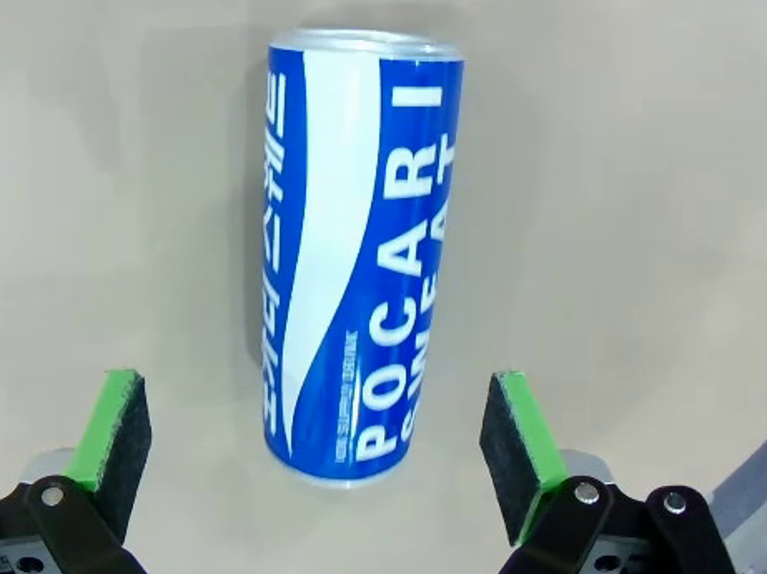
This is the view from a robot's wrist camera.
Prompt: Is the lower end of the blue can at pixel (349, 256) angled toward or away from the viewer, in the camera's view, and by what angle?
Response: Away by 27 deg

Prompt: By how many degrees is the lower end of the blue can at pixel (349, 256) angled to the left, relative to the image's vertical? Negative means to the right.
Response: 4

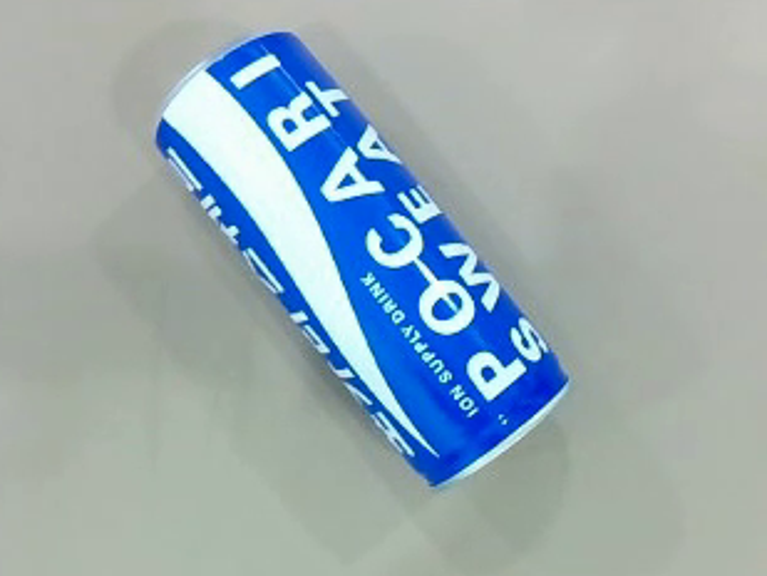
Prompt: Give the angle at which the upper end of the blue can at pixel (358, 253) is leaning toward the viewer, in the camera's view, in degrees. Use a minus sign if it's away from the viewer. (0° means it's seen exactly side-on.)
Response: -8

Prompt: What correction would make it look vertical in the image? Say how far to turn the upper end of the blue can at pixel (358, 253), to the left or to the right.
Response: Turn it right by 37 deg

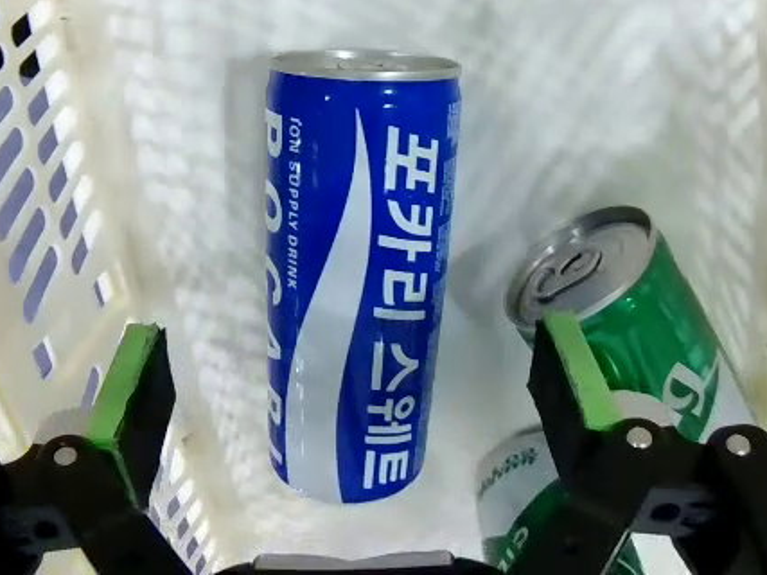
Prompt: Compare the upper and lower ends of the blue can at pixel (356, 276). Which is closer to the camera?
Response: Upper

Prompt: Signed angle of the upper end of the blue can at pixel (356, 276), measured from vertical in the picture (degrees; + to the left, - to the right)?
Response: -4

